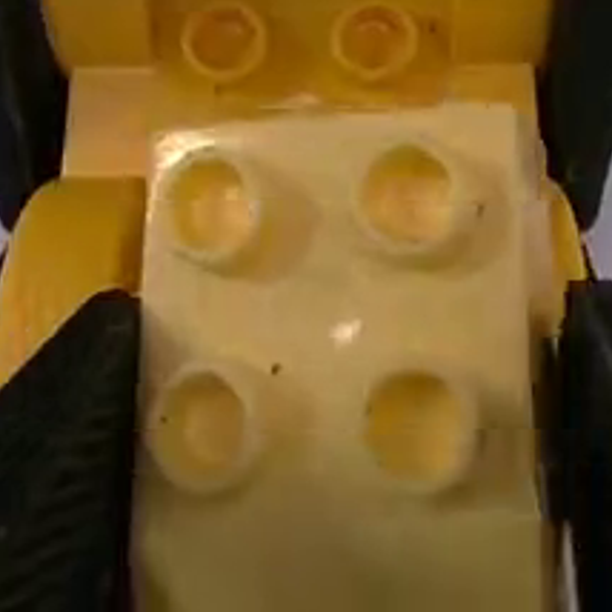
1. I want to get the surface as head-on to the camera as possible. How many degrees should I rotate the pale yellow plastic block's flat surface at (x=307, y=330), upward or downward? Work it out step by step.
Normal (right, down, forward): (-0.08, 0.00, -1.00)
Result: turn it 1° up
